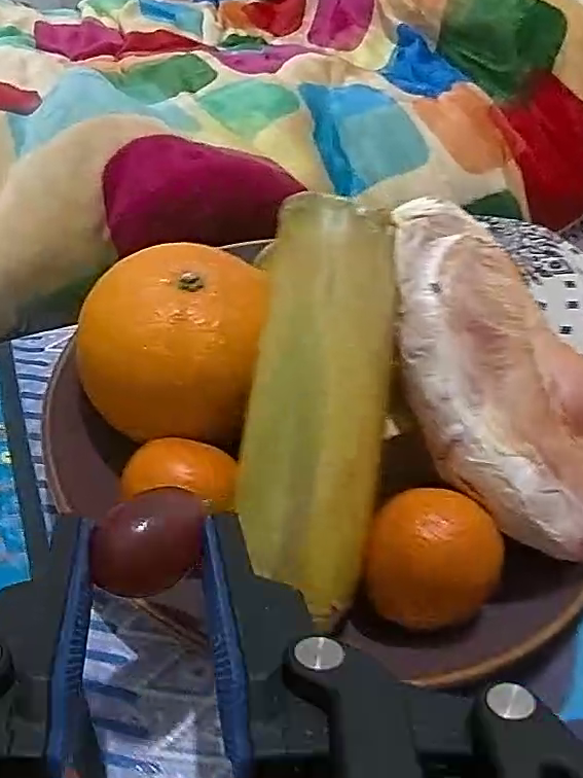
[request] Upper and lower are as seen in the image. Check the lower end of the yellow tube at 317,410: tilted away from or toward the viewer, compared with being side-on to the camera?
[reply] Toward.
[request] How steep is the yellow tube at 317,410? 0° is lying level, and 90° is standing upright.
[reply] 28°.
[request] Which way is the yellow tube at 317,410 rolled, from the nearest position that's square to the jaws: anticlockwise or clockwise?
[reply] Clockwise.
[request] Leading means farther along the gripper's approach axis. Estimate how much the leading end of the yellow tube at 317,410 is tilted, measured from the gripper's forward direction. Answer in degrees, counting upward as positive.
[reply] 58
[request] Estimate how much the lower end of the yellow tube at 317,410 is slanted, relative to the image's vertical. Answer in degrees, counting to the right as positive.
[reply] -6
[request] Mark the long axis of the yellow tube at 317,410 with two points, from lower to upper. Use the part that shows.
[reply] 288,624 and 332,193
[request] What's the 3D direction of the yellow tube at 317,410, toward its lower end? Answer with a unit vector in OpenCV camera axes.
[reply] [-0.11, 0.95, -0.29]
